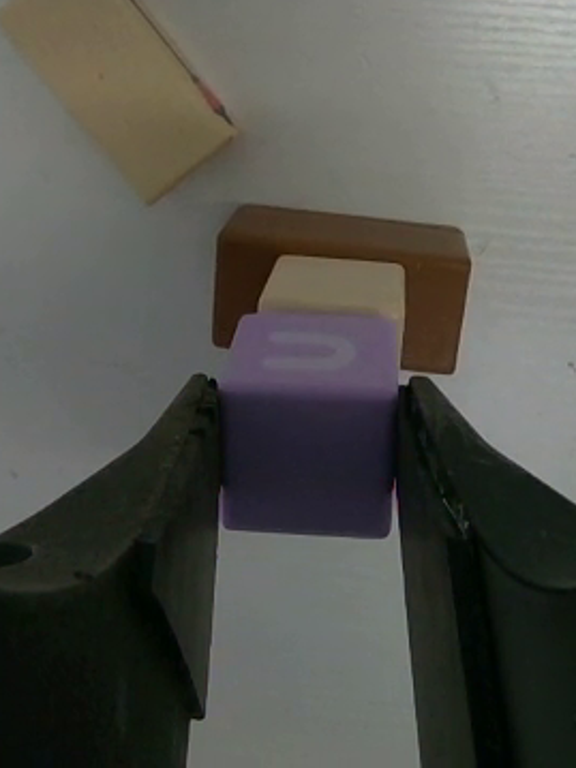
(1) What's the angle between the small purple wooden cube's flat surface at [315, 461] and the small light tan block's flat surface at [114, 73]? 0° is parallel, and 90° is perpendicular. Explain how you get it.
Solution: Normal (right, down, forward): [-0.11, 0.50, -0.86]
Other normal: [-0.11, 0.42, -0.90]
Result: 5 degrees
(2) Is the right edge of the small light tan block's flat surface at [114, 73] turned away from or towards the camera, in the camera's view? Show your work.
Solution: Normal (right, down, forward): [-0.11, 0.42, -0.90]
Result: Towards the camera
